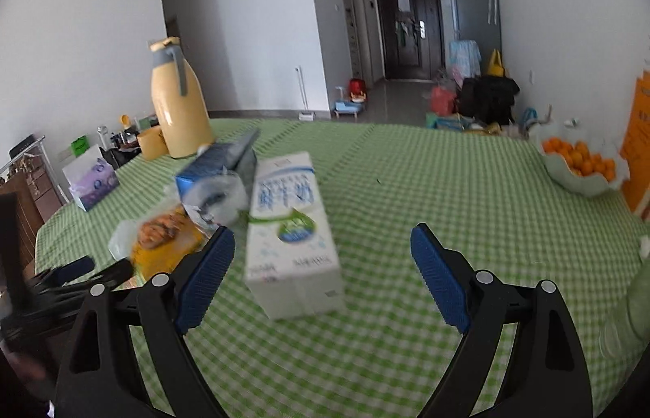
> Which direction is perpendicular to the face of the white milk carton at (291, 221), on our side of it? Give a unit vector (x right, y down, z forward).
[-0.10, -0.76, -0.65]
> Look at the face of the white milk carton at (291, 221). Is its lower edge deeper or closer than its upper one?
closer
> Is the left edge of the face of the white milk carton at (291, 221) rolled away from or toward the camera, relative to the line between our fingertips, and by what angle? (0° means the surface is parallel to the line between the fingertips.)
6° away
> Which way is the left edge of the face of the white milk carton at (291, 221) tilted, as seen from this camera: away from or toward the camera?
away
